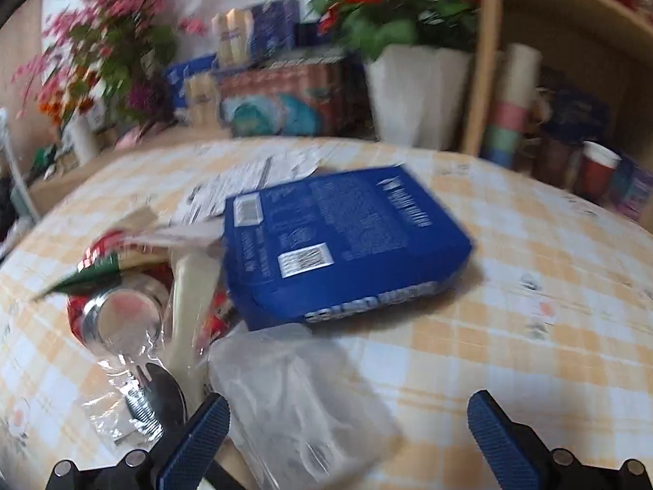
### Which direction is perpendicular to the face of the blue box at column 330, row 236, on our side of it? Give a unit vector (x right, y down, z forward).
[-0.07, -0.76, -0.65]

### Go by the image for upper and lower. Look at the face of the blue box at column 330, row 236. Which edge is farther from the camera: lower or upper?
upper

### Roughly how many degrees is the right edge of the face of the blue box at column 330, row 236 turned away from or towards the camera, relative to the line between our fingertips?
1 degree towards

